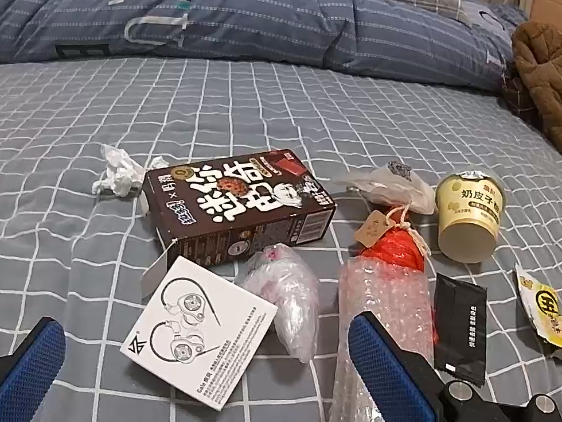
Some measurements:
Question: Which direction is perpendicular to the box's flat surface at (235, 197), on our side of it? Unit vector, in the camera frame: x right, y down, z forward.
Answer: x=0.21, y=-0.73, z=-0.66

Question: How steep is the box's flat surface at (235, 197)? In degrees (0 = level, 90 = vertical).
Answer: 5 deg

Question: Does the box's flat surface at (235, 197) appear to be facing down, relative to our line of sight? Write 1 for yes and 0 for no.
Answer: 0

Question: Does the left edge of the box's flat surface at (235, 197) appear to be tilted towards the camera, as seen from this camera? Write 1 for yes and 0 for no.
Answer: 1

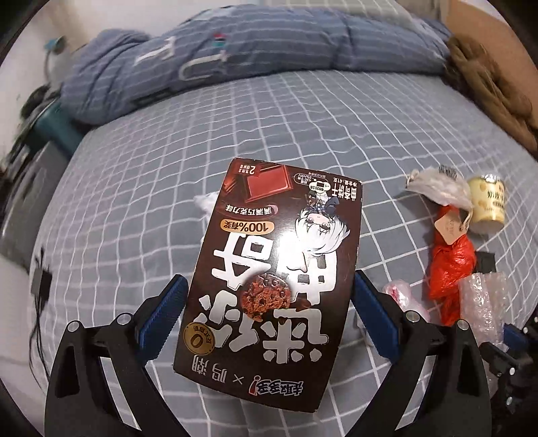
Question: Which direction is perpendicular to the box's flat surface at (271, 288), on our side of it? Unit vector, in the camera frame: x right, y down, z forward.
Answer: x=-0.07, y=-0.36, z=-0.93

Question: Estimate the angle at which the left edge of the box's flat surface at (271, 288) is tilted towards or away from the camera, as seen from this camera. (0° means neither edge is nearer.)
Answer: 3 deg away from the camera

